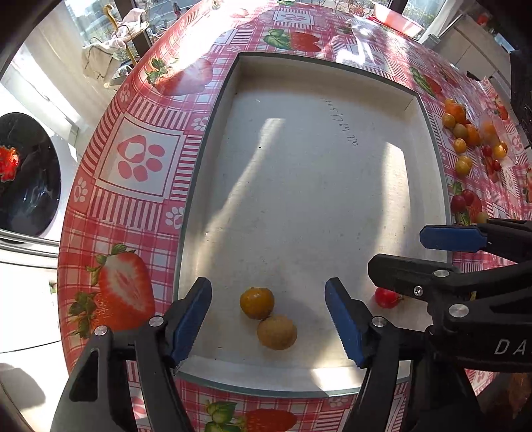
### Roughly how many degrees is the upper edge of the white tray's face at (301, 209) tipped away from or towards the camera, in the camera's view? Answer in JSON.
{"direction": "away", "degrees": 15}

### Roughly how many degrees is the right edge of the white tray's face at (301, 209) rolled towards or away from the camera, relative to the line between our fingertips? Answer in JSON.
{"direction": "none", "degrees": 0}

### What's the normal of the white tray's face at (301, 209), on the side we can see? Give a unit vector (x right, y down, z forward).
x=0.01, y=-0.23, z=-0.97

